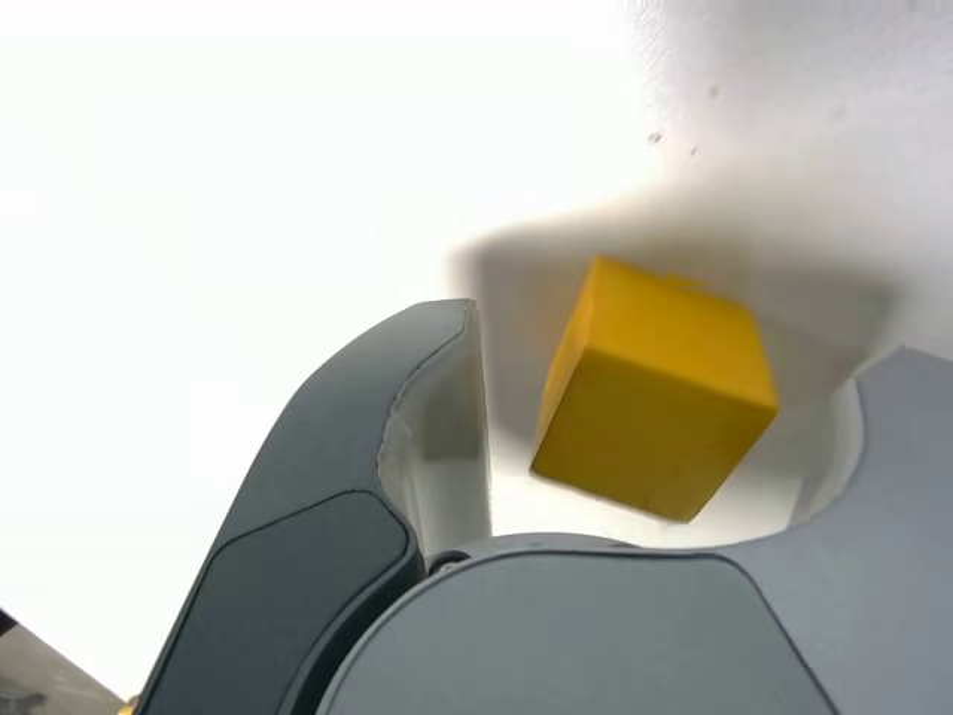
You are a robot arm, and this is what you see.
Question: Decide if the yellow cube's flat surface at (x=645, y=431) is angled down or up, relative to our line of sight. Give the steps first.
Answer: Normal (right, down, forward): x=-0.20, y=0.55, z=-0.81
Result: down

